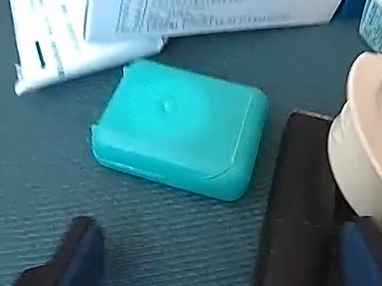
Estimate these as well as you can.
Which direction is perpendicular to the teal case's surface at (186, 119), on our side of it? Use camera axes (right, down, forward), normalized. [0.02, -0.58, -0.82]
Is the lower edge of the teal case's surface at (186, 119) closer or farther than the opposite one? closer
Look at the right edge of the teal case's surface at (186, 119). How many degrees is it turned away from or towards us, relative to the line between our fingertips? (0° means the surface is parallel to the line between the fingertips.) 3 degrees away from us
